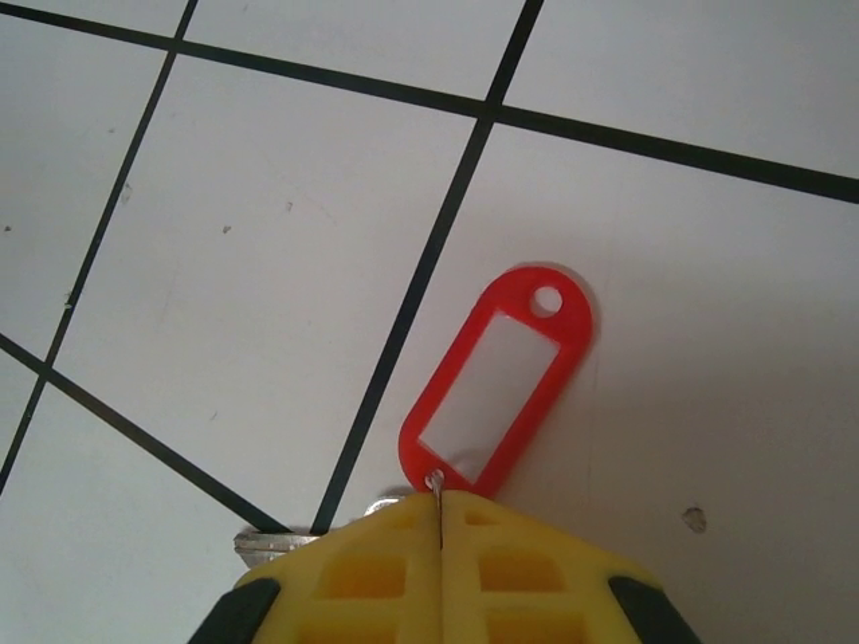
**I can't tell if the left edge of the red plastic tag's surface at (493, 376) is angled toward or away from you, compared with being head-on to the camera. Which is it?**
Away from me

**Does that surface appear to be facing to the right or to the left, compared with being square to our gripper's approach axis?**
To the left

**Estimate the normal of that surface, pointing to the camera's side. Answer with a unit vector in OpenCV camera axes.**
[-0.37, -0.13, -0.92]

